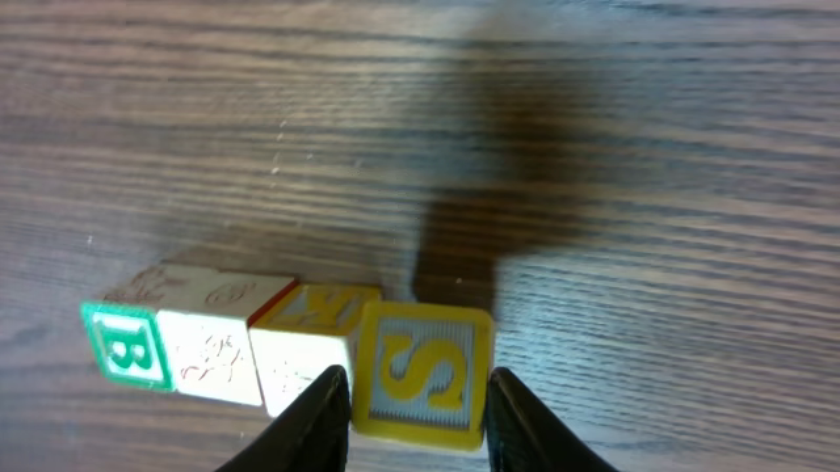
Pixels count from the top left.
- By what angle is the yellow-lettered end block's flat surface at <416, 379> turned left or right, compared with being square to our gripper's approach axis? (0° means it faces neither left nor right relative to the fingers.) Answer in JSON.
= {"direction": "left", "degrees": 13}
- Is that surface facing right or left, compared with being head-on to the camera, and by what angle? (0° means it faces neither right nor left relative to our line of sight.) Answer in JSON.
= {"direction": "left", "degrees": 10}
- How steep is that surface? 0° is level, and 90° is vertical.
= 34 deg
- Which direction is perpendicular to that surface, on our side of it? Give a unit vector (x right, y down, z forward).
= [-0.17, -0.24, -0.96]
